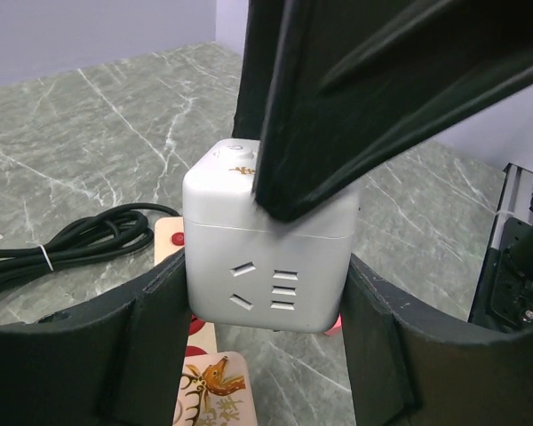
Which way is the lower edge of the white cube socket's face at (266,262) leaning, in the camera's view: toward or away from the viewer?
Away
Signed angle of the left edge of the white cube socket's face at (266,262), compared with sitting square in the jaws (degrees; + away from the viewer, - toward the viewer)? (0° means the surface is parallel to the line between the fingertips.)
4
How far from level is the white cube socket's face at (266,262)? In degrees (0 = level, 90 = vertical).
73°
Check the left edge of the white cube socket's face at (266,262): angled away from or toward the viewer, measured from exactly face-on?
Away
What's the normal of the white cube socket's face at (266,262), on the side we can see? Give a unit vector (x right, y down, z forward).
(-0.12, 0.41, -0.90)
